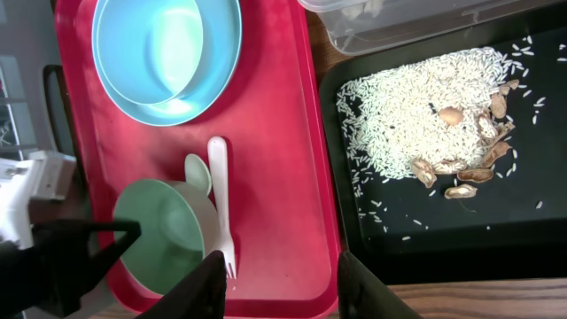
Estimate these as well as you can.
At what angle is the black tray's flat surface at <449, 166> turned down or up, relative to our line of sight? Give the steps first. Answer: Normal (right, down, forward): (-0.29, 0.12, -0.95)
Result: down by 8°
